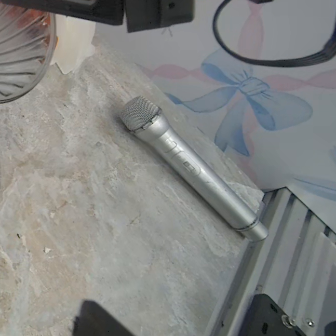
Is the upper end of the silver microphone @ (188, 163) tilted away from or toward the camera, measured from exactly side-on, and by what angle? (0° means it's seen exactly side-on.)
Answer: 25° toward
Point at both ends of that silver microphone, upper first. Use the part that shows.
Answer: (127, 102) and (263, 239)
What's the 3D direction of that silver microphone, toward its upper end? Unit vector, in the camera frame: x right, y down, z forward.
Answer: [-0.60, -0.70, -0.39]
